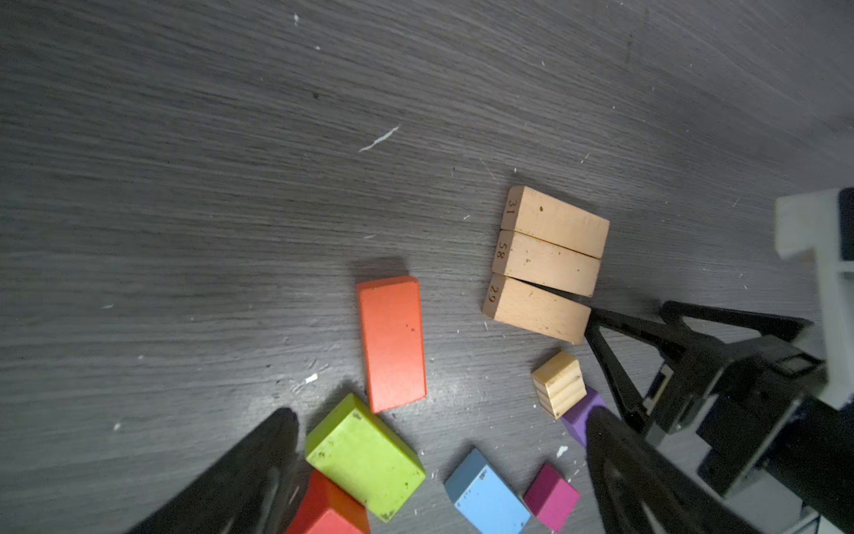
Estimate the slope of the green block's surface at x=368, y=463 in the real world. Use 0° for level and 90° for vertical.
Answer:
1 degree.
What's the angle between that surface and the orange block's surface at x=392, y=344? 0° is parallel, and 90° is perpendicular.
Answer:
2 degrees.
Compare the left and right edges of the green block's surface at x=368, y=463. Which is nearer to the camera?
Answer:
Left.
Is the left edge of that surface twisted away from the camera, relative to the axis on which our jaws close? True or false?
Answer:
False.
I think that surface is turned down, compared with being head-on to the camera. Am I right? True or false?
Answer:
True.
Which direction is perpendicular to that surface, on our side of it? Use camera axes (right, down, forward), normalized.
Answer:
(0.35, 0.16, -0.92)
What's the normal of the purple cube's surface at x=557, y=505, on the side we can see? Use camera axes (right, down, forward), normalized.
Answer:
(0.31, 0.15, -0.94)
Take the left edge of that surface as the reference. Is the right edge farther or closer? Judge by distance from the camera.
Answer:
Farther.
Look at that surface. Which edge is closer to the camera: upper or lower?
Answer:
Upper.
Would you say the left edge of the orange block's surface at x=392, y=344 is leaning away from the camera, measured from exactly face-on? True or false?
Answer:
False.
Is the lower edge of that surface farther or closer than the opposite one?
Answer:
Farther.
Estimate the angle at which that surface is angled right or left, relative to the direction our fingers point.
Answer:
Right by 24 degrees.
